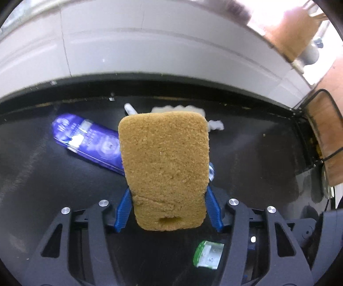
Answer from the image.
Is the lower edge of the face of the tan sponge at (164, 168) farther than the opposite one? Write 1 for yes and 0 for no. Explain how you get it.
Normal (right, down, forward): x=0.06, y=0.16, z=-0.98
Result: 1
